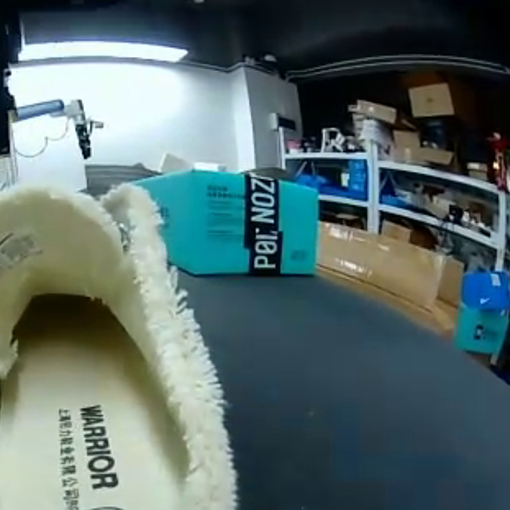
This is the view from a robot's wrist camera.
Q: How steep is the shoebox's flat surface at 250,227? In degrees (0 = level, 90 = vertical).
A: 89°
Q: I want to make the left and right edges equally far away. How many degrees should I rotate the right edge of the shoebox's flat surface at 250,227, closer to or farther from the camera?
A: Turn it 33° closer to the camera
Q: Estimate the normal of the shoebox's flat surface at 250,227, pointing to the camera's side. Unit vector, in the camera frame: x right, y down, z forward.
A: [0.55, 0.17, -0.82]
